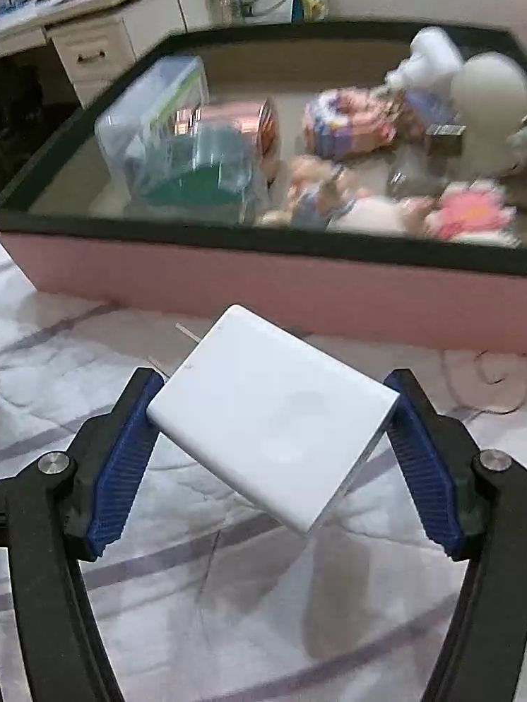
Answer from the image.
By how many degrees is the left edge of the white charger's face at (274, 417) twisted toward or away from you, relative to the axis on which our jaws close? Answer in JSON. {"direction": "away", "degrees": 8}
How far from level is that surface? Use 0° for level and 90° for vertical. 9°
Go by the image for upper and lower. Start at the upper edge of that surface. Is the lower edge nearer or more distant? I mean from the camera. Nearer
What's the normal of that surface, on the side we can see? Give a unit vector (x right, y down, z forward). (-0.15, -0.36, -0.92)
